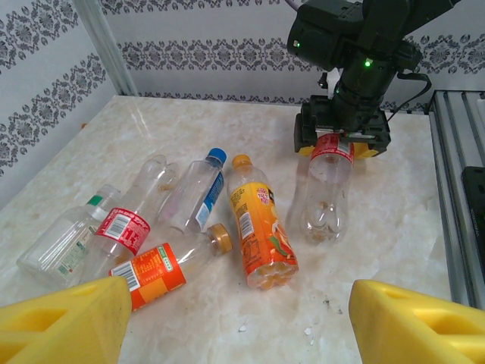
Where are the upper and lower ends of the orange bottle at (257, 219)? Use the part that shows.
(238, 154) and (277, 287)
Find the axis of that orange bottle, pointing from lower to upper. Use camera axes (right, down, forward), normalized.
(-0.20, -0.70, 0.69)
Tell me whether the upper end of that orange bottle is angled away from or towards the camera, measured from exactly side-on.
away
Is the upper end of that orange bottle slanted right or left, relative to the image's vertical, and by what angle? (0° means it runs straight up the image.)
left by 17 degrees
